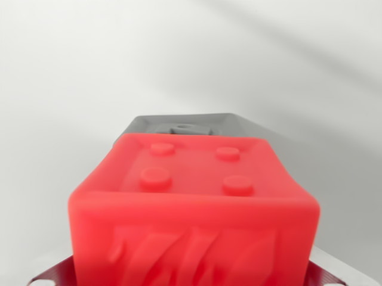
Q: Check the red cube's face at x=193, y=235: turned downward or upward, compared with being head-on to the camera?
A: Downward.
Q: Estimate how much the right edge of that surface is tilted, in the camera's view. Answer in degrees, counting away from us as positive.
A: 2
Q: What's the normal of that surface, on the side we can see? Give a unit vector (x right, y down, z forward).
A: [0.01, 0.36, -0.93]
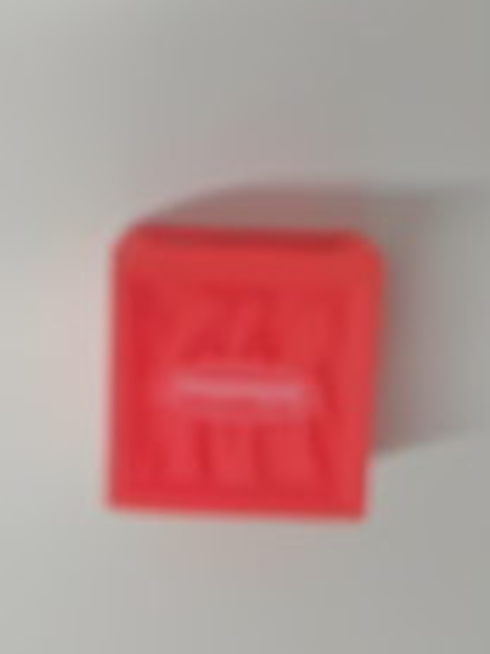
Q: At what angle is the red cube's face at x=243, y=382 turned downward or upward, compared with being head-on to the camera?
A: 7 degrees downward.
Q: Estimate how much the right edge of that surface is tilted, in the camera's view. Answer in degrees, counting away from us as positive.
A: 1
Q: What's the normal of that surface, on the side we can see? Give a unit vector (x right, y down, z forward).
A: [0.02, 0.10, -1.00]
